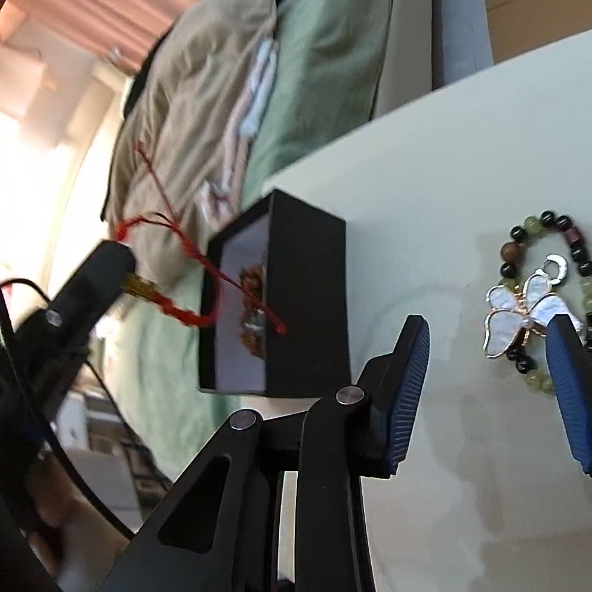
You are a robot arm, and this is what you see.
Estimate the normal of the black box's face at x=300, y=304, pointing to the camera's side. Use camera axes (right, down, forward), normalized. (0.58, -0.20, -0.79)
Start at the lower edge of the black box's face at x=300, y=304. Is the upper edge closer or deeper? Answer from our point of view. deeper
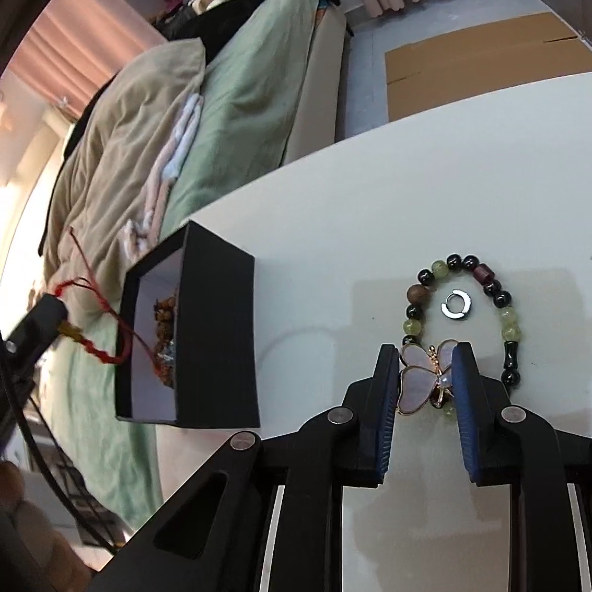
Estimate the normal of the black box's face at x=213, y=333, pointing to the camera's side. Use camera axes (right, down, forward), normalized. (0.78, -0.26, -0.57)
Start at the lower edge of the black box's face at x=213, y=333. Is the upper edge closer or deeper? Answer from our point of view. deeper
